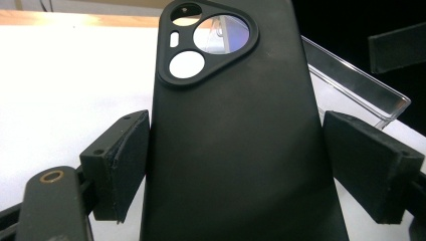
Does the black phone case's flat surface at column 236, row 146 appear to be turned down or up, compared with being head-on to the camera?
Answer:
Up
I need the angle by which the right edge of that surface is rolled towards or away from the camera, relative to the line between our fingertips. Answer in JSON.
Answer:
{"direction": "towards", "degrees": 3}
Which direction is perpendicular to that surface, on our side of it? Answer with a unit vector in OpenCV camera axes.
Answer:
x=-0.05, y=-0.33, z=-0.94
